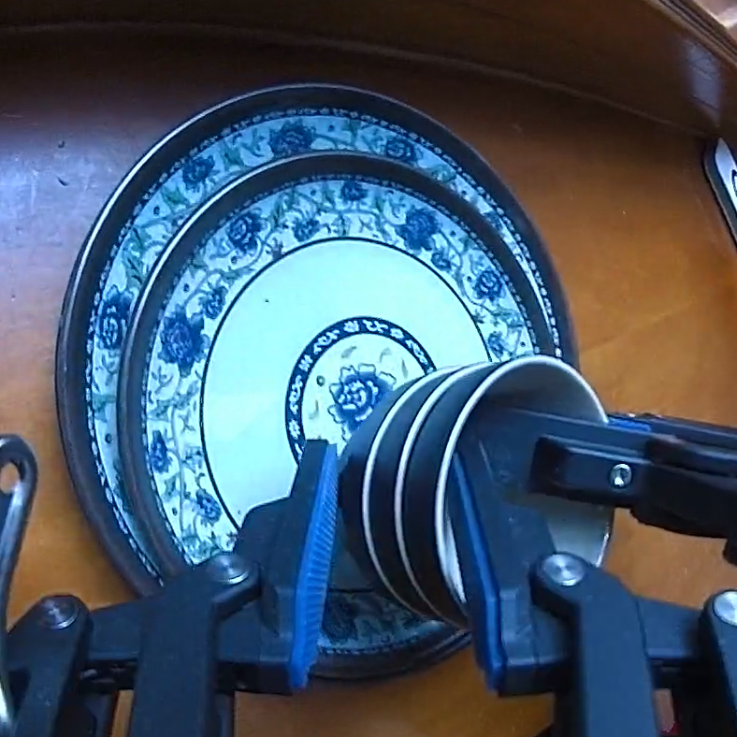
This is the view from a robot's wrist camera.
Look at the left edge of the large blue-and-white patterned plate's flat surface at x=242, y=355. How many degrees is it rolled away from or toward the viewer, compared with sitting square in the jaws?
44° toward the viewer

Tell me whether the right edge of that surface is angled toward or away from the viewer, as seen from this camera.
away from the viewer

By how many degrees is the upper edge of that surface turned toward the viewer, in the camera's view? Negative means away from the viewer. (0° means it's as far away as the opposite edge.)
-5

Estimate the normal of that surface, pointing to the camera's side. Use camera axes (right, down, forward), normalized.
(0.67, -0.07, -0.74)

